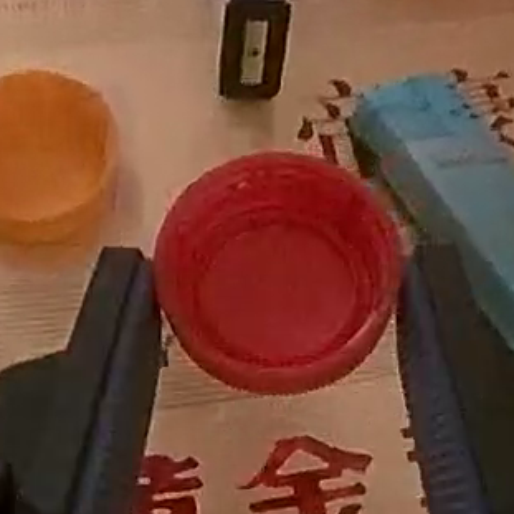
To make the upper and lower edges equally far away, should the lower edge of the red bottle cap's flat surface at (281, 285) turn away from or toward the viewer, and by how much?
Turn it away from the viewer by 9°.

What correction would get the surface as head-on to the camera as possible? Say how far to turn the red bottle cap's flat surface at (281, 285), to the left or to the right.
Turn it to the left by 5°.

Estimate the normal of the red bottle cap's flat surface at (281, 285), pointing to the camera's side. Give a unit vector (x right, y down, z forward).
(0.06, -0.18, -0.98)

